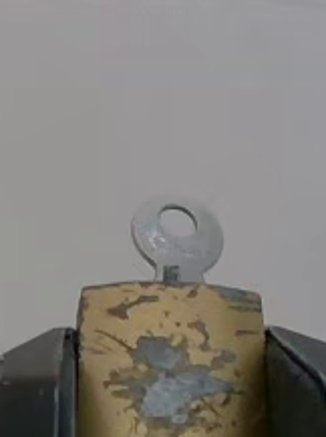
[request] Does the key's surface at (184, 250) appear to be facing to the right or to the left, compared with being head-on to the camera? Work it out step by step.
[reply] Normal (right, down, forward): (0.25, -0.62, -0.74)
Result: to the right
